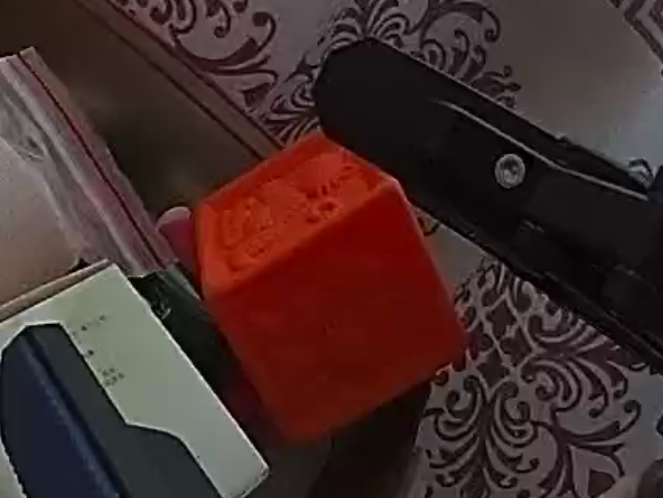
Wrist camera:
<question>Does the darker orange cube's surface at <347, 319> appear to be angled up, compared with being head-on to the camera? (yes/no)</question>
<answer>No</answer>
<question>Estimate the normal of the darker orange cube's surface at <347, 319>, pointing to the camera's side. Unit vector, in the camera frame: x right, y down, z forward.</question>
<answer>[0.19, 0.43, -0.88]</answer>
